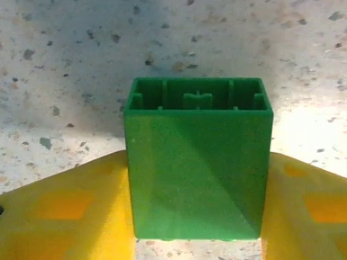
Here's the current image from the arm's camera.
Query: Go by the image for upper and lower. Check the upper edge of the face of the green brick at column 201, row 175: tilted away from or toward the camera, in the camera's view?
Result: Toward the camera
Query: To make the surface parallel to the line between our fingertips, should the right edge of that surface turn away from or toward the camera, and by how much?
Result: Turn it 1 degree toward the camera
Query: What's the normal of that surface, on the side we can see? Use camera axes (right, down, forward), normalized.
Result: [-0.06, 0.53, -0.85]
